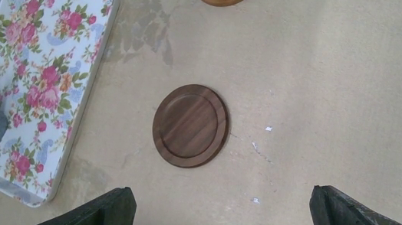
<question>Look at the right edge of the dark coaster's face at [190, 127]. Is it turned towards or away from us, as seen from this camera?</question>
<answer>Towards.</answer>
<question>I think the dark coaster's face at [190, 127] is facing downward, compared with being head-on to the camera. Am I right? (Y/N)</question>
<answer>N</answer>
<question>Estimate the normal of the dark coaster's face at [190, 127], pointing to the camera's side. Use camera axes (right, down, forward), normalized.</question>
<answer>x=-0.45, y=-0.22, z=-0.86</answer>
